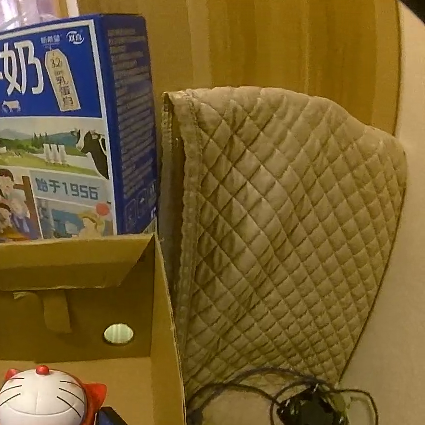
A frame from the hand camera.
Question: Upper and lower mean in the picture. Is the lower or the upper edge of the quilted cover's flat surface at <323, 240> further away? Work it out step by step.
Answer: Normal (right, down, forward): (0.34, 0.33, -0.88)
Result: lower

